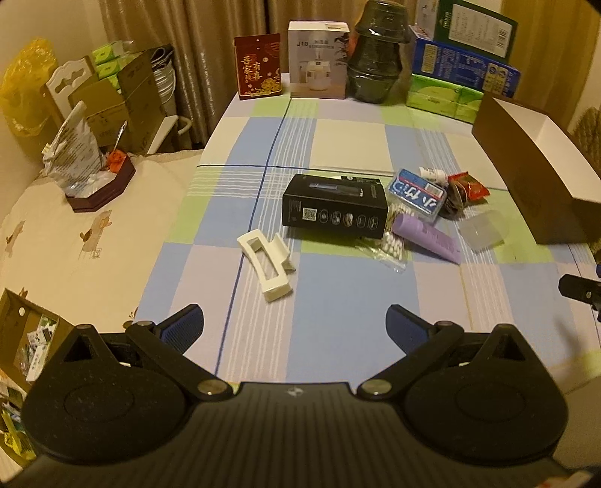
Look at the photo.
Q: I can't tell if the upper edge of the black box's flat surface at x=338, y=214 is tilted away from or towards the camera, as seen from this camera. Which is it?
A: Towards the camera.
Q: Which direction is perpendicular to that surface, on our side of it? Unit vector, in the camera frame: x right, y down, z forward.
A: x=-0.17, y=0.48, z=-0.86
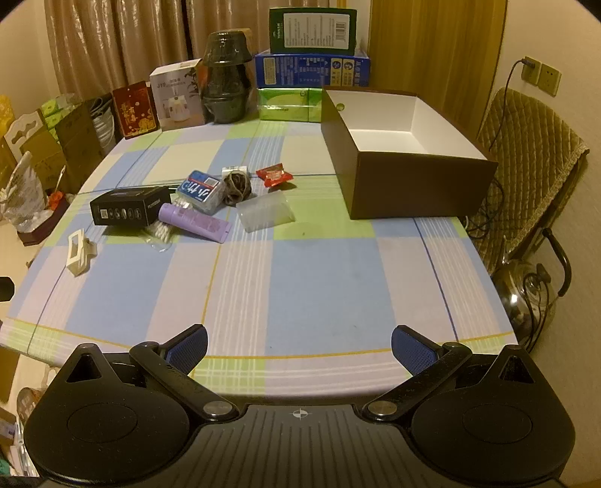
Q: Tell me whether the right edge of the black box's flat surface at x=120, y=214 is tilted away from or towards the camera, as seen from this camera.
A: Towards the camera.
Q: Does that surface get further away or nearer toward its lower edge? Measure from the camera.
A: Further away.
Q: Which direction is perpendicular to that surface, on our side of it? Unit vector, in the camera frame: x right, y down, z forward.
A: x=-0.08, y=0.37, z=-0.93
